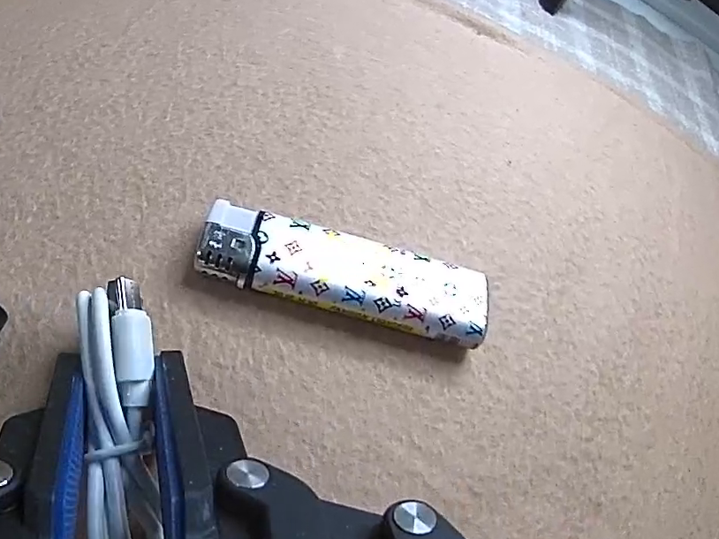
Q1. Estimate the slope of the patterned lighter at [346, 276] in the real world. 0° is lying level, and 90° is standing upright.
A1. 1°

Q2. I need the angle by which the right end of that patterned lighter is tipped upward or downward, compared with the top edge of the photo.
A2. Down by 16°

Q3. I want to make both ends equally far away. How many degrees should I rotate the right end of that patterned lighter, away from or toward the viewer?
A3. Turn it toward the viewer by 7°

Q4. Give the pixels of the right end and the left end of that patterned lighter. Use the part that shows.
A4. [490, 317] and [201, 235]

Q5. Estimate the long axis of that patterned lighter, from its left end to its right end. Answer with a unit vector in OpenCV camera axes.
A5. (0.96, 0.27, 0.13)

